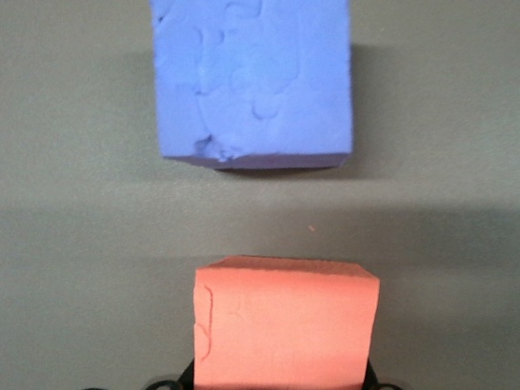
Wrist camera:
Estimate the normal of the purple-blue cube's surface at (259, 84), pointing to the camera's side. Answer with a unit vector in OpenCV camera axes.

[-0.15, 0.03, -0.99]

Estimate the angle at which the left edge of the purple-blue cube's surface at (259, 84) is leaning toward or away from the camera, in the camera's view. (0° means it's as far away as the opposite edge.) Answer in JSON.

{"direction": "away", "degrees": 9}

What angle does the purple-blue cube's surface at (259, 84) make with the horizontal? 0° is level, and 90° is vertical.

1°

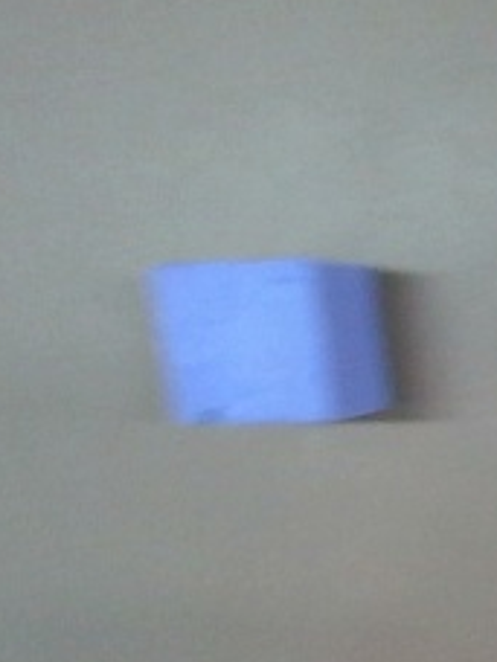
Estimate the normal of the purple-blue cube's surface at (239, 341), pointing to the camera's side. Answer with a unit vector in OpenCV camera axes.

[-0.44, 0.08, -0.90]

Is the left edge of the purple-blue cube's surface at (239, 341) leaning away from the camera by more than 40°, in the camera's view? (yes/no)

No

